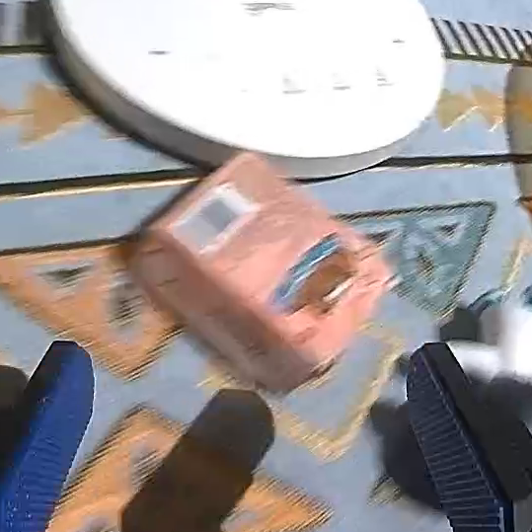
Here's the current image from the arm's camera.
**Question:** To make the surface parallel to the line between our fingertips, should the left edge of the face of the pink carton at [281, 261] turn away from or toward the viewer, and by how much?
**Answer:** Turn it away from the viewer by 15°.

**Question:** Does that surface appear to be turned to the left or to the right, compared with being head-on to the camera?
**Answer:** To the right.

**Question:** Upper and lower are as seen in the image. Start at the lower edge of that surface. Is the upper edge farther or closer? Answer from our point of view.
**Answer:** Farther.

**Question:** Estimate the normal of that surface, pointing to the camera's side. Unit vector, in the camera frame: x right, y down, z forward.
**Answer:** x=0.30, y=-0.47, z=-0.83

